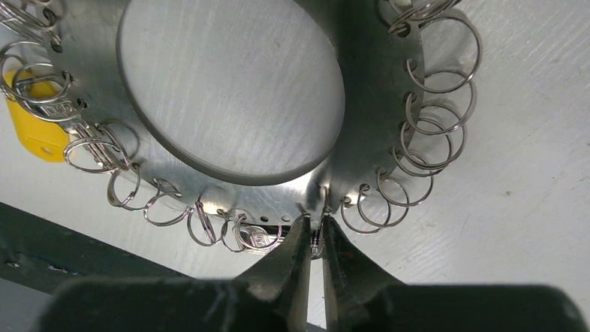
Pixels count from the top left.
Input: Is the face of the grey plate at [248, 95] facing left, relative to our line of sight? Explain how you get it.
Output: Normal (right, down, forward): x=-0.20, y=0.61, z=-0.76
Result: Yes
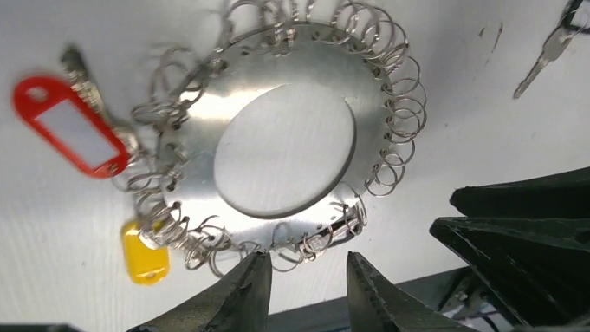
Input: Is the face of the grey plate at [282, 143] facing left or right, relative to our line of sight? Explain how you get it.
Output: Normal (right, down, forward): x=0.41, y=0.54, z=-0.73
Result: Right
